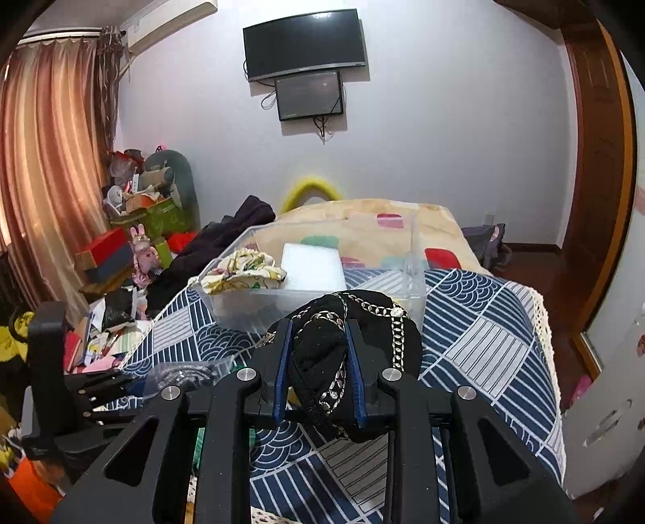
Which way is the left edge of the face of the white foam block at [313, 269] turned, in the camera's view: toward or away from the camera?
toward the camera
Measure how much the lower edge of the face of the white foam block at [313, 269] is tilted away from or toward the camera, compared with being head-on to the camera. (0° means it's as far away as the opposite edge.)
toward the camera by 58 deg
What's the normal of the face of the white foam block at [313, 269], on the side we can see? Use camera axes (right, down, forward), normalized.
[0.14, -0.86, -0.50]
